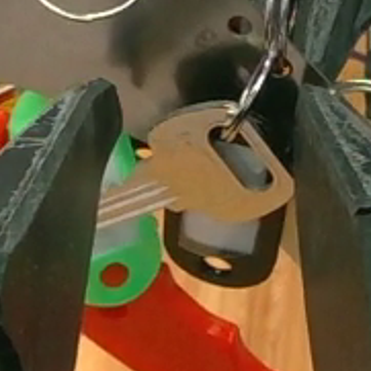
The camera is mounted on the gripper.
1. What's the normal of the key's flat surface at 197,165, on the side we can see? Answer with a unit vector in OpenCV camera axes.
x=-0.24, y=0.58, z=-0.78
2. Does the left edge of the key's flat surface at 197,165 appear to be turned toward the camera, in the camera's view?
Nope.
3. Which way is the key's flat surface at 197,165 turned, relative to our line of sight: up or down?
Down.
